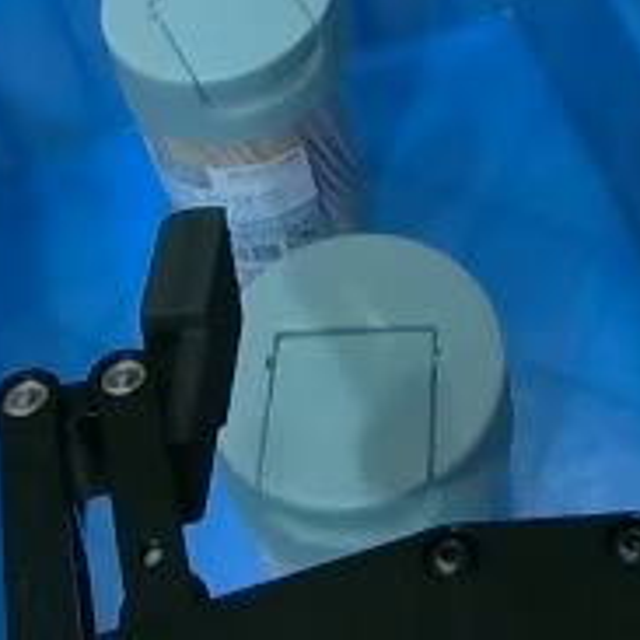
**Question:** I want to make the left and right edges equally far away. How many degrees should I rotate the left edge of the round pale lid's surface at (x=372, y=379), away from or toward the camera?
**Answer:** Turn it 7 deg toward the camera

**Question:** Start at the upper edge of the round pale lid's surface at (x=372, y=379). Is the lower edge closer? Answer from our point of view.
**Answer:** Yes

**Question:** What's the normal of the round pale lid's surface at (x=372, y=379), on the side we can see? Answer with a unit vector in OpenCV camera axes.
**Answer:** [-0.12, -0.55, -0.83]

